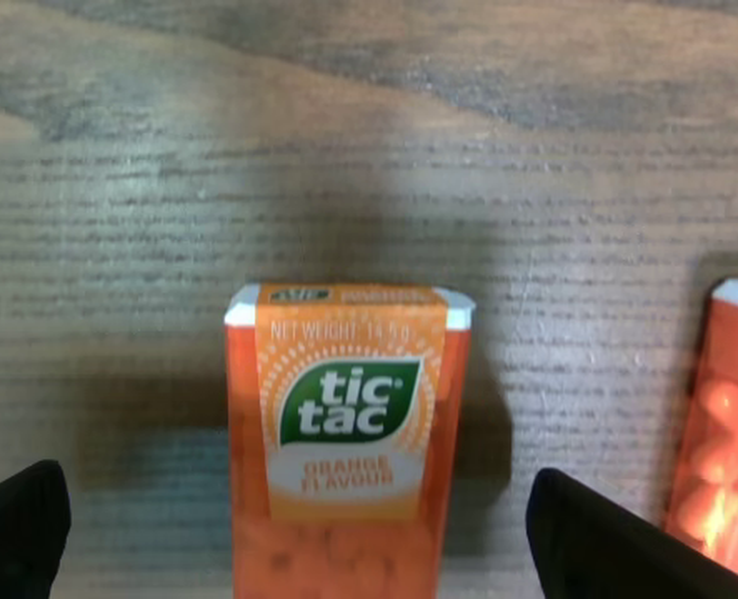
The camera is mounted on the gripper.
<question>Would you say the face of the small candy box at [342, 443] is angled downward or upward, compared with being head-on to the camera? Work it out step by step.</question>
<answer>Normal (right, down, forward): (0.13, 0.26, -0.96)
Result: downward</answer>
